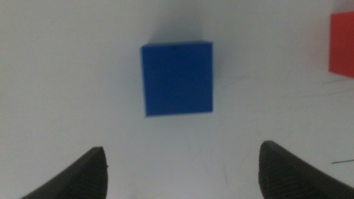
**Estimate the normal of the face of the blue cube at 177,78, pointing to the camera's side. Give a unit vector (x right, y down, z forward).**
(0.02, 0.18, -0.98)

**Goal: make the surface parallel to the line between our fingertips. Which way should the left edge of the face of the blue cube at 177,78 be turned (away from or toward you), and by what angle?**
Turn it 1° away from me.

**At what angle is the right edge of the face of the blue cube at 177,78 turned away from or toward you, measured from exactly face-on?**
1° away.

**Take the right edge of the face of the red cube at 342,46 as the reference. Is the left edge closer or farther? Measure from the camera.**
Farther.

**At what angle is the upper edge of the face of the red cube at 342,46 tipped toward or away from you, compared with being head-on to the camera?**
5° toward.

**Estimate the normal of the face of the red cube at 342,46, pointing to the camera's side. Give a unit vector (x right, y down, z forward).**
(-1.00, 0.09, 0.03)

